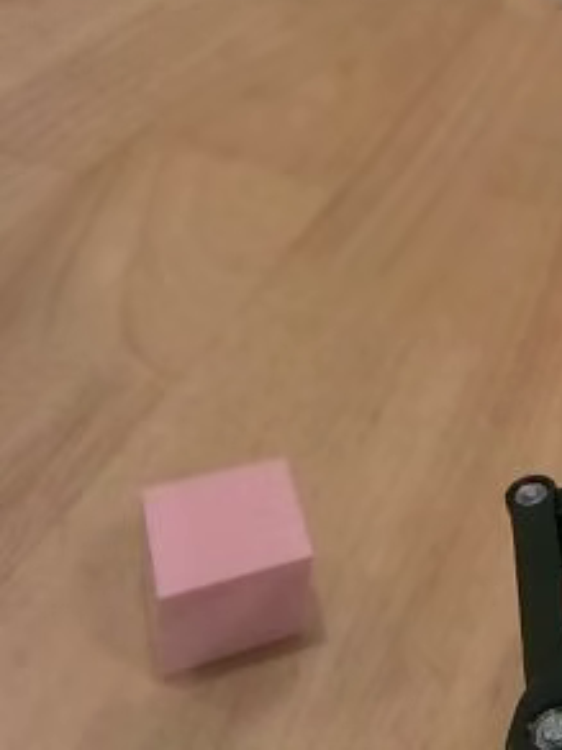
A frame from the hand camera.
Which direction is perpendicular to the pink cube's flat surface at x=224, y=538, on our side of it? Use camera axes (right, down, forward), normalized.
x=0.02, y=-0.71, z=-0.70
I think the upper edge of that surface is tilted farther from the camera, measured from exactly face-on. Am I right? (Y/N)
Y
